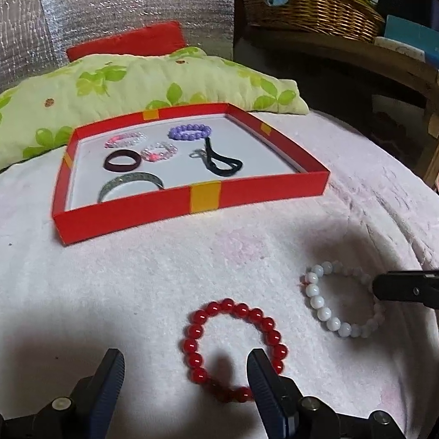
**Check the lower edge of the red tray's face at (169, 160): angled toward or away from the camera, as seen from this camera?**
Toward

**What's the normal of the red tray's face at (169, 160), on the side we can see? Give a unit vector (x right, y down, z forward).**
x=0.06, y=-0.77, z=-0.64

